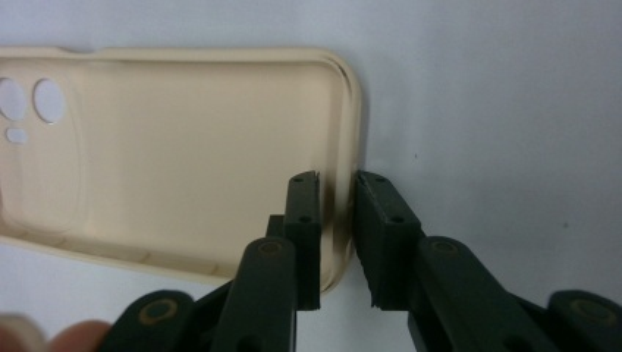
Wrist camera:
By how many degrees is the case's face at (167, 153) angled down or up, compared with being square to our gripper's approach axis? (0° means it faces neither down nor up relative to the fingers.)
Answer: up by 7 degrees
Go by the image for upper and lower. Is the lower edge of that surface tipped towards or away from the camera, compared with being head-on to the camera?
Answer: away
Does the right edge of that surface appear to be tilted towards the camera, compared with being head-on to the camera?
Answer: yep
